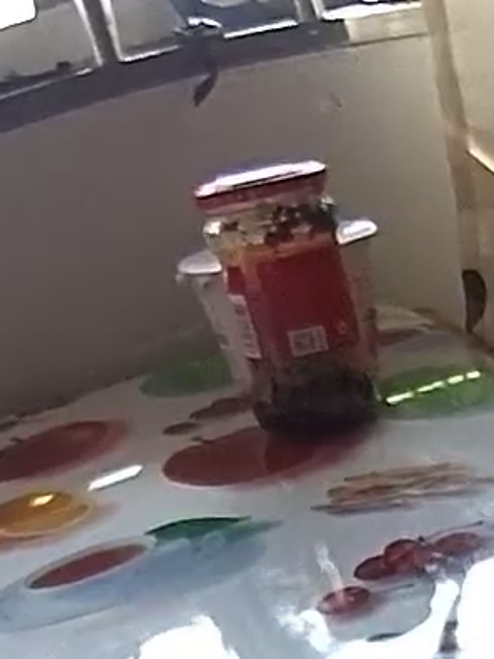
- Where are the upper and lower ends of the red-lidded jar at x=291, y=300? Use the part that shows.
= x=252, y=168 and x=327, y=434
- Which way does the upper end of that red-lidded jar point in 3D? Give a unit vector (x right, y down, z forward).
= [-0.26, -0.94, -0.21]
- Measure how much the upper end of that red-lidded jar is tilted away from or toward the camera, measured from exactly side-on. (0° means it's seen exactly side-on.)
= toward by 12°
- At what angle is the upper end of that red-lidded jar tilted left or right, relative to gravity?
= left by 1°
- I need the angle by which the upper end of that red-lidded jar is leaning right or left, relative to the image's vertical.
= left by 16°
